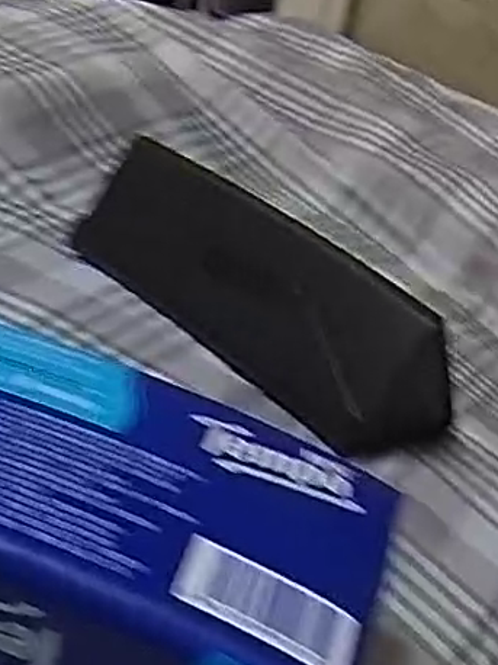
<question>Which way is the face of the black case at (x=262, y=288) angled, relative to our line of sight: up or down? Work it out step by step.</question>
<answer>Normal (right, down, forward): [-0.45, -0.34, -0.83]
Result: up</answer>
